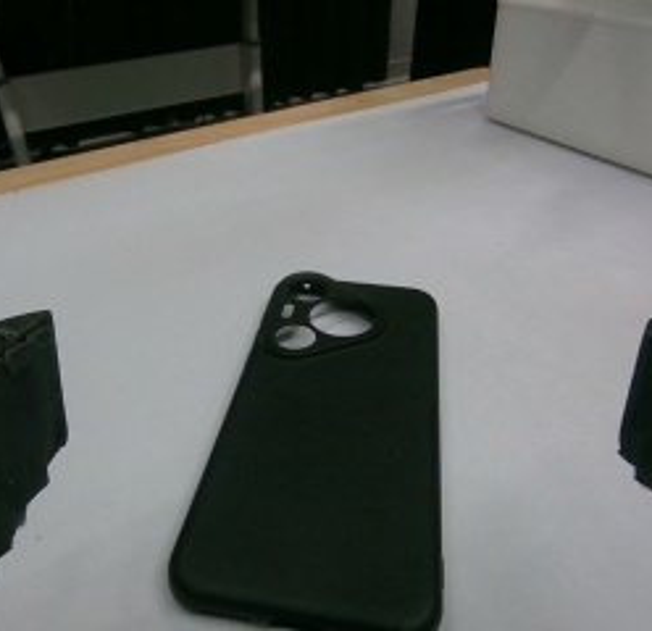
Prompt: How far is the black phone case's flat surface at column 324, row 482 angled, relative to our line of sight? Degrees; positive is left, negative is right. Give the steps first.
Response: Normal (right, down, forward): x=0.03, y=-0.80, z=-0.60
Result: -3

